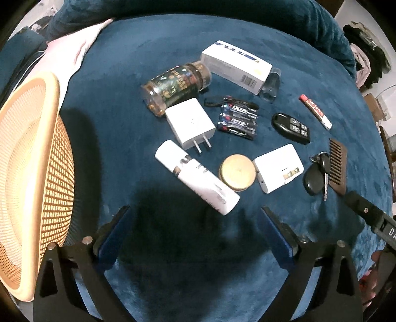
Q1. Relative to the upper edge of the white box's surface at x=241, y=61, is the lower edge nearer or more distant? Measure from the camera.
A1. nearer

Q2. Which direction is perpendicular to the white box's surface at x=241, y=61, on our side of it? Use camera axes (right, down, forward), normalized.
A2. x=0.08, y=-0.28, z=-0.96

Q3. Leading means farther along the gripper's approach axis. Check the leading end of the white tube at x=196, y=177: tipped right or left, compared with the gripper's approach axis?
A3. left

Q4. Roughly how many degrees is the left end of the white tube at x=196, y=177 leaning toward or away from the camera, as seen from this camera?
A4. 6 deg away from the camera

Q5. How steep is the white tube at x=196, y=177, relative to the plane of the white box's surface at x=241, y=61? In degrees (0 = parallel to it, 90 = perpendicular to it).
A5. 2 deg

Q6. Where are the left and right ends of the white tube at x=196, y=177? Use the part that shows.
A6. x=159, y=146 and x=233, y=208

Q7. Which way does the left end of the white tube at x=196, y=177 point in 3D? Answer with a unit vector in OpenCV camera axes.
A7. x=-0.76, y=-0.63, z=0.15

